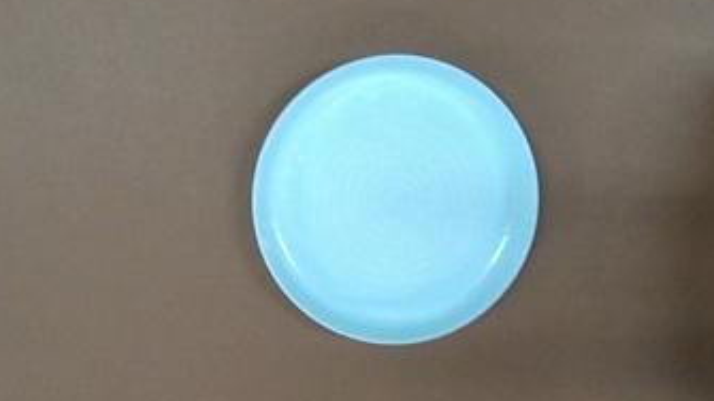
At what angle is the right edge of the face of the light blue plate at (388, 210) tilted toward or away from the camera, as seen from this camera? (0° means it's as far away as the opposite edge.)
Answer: 4 degrees away
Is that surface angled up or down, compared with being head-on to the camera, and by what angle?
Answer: 7 degrees down
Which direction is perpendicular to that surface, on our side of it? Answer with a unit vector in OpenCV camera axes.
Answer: [0.03, 0.10, -0.99]
